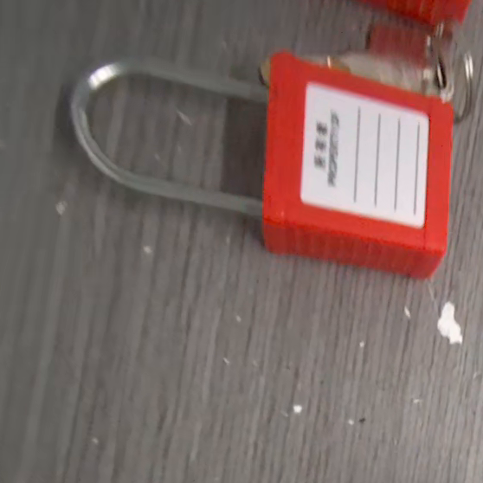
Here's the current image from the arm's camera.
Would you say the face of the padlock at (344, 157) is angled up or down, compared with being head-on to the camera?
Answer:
up
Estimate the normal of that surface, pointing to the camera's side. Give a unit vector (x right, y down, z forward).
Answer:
(-0.03, -0.36, -0.93)
